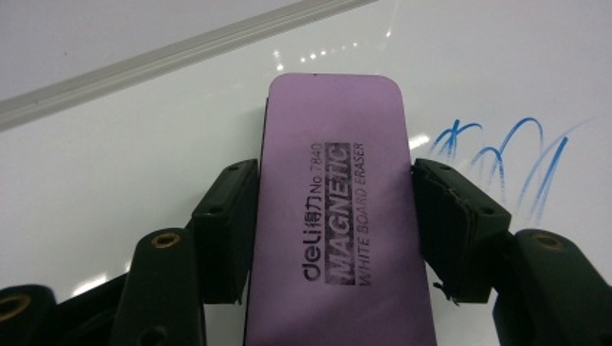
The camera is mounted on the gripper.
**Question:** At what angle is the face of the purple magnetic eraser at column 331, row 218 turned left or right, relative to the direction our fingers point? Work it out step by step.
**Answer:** Normal (right, down, forward): (0.02, -0.41, -0.91)
Fingers: (0.00, -0.32, 0.95)
Result: Right by 1 deg.

